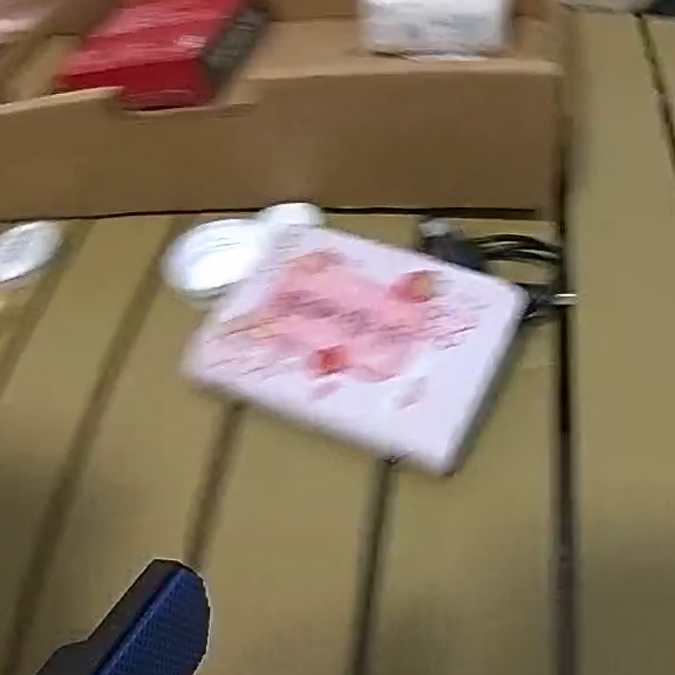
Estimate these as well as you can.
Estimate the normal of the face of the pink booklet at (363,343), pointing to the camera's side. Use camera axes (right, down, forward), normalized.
(-0.22, -0.53, -0.82)
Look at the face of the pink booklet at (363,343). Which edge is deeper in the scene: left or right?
the left edge
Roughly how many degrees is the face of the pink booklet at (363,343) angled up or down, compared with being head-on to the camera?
32° up
